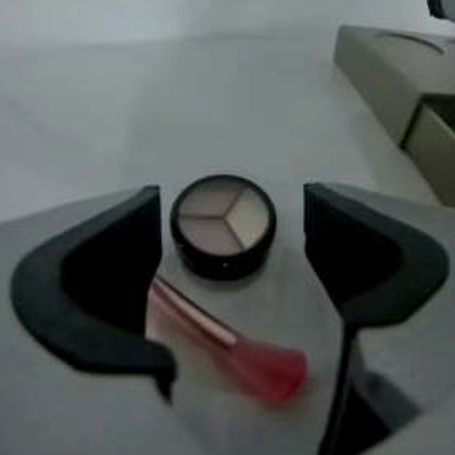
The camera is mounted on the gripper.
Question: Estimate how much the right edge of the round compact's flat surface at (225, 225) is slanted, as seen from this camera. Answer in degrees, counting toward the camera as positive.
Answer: 1

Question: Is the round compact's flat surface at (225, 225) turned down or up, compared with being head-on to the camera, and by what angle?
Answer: 24° up

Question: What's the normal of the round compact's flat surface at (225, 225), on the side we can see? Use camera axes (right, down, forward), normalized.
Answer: [-0.01, -0.41, -0.91]

